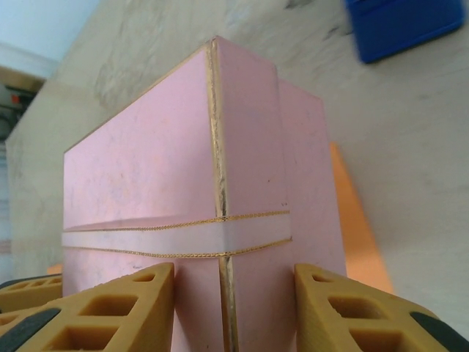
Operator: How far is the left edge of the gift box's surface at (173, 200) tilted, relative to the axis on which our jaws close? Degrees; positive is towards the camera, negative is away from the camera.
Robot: -44
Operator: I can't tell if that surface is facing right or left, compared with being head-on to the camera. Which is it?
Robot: left
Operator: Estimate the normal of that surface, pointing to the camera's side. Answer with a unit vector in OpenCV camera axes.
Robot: [-0.70, -0.05, -0.71]
